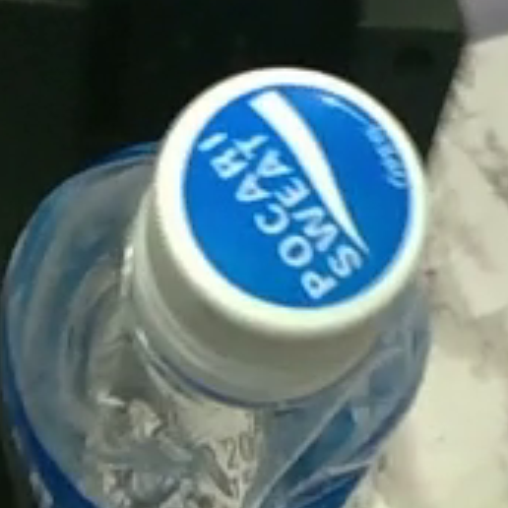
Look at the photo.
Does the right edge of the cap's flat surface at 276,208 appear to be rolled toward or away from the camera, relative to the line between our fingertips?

away from the camera

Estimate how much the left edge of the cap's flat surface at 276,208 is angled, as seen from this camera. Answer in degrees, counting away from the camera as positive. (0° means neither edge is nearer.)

-9

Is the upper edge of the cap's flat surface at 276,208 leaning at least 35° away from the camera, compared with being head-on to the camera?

no

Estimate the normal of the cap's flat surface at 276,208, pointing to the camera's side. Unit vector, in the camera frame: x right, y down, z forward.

x=0.13, y=-0.20, z=-0.97

